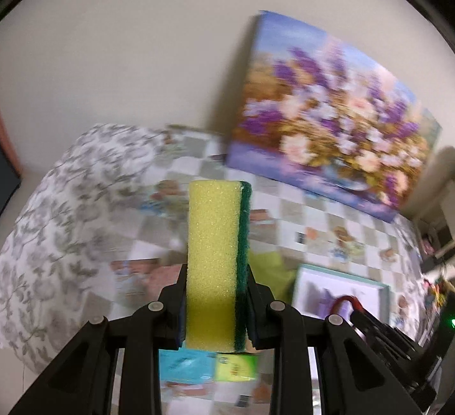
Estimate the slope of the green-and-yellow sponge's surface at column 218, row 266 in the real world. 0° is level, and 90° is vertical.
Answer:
26 deg
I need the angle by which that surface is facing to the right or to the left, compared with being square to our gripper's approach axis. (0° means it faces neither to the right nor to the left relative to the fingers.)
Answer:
to the left by 4 deg
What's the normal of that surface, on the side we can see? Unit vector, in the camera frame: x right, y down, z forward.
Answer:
[0.02, -0.17, -0.98]
